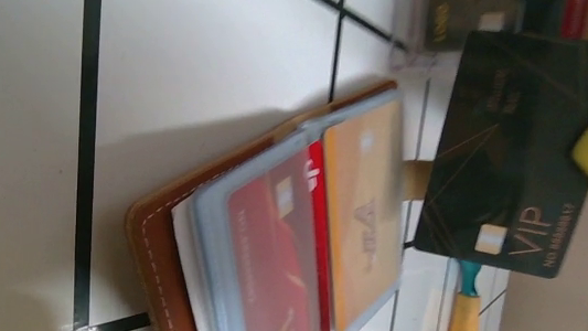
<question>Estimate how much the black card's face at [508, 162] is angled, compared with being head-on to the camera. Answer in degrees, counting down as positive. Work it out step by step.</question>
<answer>Normal (right, down, forward): x=-0.22, y=0.05, z=-0.97
Result: 3</answer>
